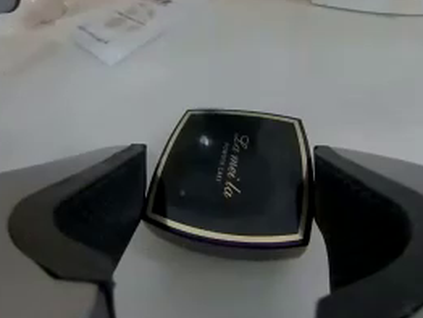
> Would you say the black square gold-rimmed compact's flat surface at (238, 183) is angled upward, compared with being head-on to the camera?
yep
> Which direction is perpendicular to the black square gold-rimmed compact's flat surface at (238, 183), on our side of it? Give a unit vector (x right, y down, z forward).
[-0.04, -0.41, -0.91]
